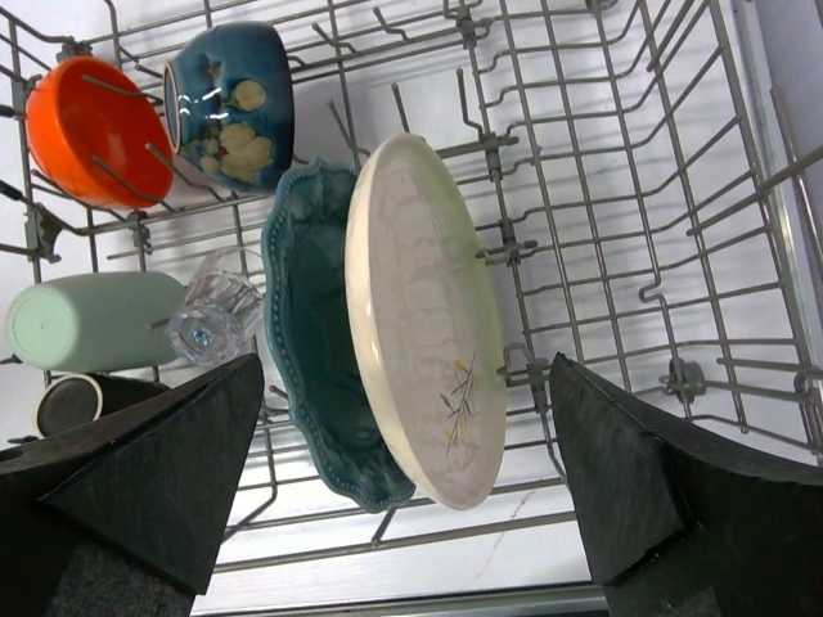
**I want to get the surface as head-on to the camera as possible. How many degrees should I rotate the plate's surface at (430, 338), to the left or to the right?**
Turn it 64° to the left

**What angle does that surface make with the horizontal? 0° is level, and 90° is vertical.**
71°

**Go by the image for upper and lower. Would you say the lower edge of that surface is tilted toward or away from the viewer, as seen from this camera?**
Toward the viewer

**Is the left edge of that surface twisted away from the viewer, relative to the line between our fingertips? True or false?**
False

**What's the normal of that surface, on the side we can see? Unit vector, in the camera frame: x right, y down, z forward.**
(0.87, -0.19, -0.45)

